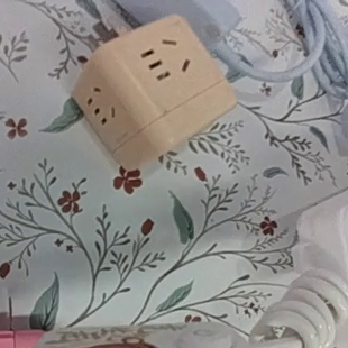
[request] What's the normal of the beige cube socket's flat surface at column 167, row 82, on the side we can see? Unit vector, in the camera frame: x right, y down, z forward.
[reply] (0.44, -0.18, -0.88)
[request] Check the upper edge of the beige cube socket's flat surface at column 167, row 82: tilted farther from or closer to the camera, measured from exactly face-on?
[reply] Farther from the camera
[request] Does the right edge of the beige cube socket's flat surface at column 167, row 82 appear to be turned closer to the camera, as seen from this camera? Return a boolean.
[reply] False
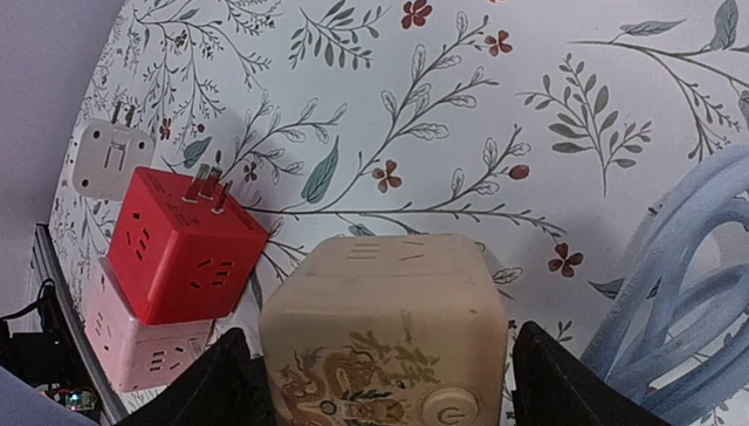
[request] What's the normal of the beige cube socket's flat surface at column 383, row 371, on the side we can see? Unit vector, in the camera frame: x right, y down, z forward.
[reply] (-0.10, 0.10, -0.99)
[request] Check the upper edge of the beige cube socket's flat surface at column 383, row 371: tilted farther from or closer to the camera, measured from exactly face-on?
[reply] Closer to the camera
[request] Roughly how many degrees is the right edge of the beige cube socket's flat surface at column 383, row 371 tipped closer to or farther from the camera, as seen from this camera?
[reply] 5° closer to the camera
